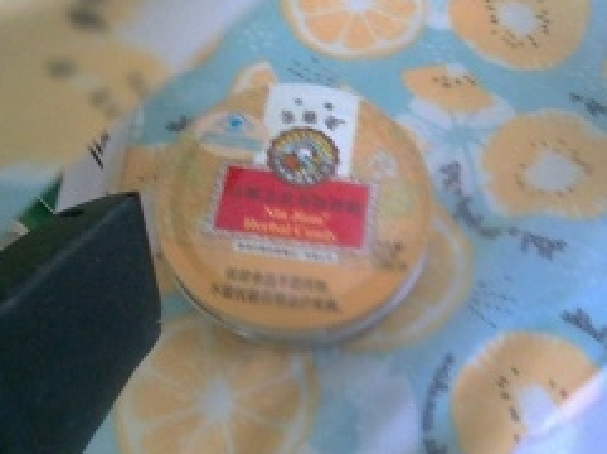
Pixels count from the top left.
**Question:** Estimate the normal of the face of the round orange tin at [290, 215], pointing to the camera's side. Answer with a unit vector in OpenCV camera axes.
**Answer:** [-0.01, -0.39, -0.92]

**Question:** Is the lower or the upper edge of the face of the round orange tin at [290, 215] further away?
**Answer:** the upper edge

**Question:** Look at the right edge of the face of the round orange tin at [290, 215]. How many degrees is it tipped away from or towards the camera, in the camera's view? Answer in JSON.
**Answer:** {"direction": "towards", "degrees": 2}

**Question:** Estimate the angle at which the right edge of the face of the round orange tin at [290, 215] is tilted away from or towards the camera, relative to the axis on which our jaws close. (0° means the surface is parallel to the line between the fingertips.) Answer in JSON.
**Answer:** {"direction": "away", "degrees": 7}

